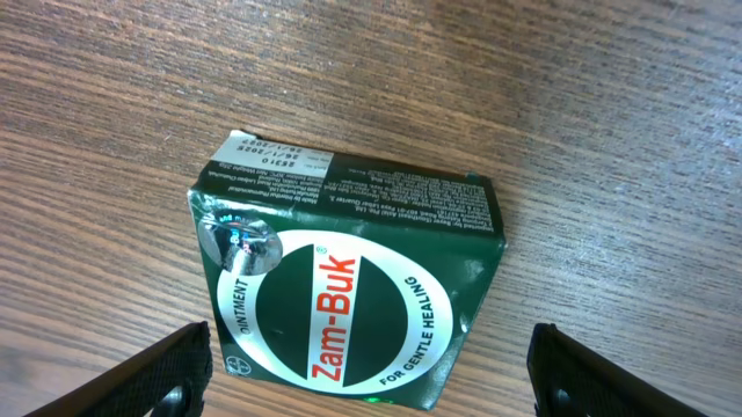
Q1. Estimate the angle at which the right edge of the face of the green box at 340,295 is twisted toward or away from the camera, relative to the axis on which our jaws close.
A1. toward the camera by 4 deg

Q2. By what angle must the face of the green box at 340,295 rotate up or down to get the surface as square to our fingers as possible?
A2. turn it up by 3 deg

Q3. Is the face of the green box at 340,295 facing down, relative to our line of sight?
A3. yes

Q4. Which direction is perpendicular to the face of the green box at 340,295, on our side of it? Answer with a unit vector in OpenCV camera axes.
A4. (-0.07, 0.48, -0.88)

